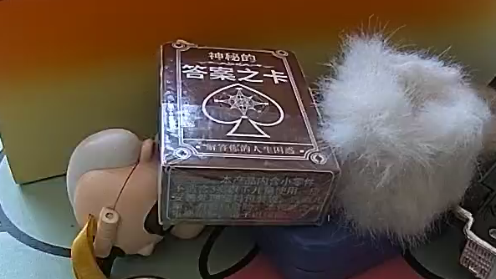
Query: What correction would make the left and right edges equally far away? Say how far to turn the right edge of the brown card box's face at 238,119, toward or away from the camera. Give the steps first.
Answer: Normal (right, down, forward): (0.07, -0.77, -0.63)
Result: turn it toward the camera by 6 degrees
